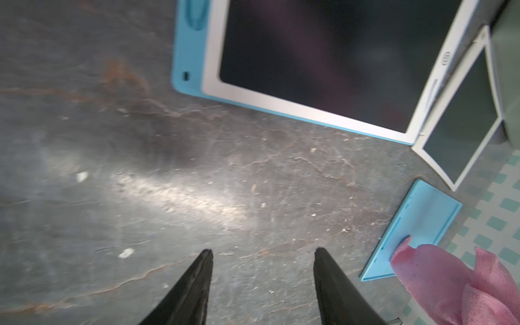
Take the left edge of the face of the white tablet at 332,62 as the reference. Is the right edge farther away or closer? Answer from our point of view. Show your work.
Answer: Normal (right, down, forward): x=0.41, y=0.37, z=-0.84
Result: farther away
